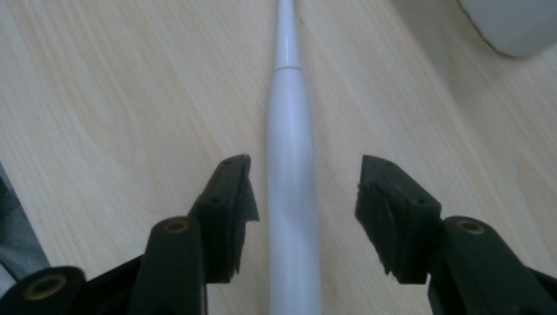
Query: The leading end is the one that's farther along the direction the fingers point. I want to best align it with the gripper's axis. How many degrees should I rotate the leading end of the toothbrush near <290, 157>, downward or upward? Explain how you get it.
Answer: Ends: upper <285, 0>; lower <295, 314>
Axis, lower to upper (right, down, forward): x=-0.02, y=-0.98, z=0.19
Fingers: x=-0.01, y=-0.31, z=0.95
Result: Turn it downward by 61 degrees
